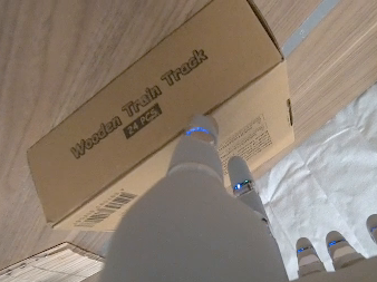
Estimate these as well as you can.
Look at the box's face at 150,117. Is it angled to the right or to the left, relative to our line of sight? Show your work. Normal (right, down, forward): [-0.43, -0.32, -0.85]
Result: To the left.
